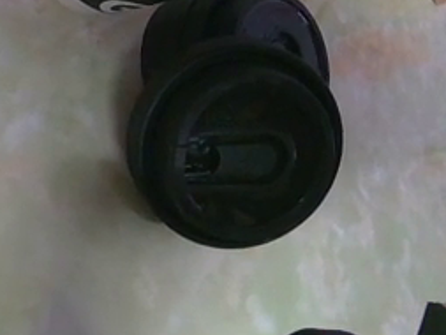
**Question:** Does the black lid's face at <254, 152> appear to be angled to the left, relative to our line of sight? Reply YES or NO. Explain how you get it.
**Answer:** Normal (right, down, forward): [0.35, 0.30, -0.89]
Result: NO

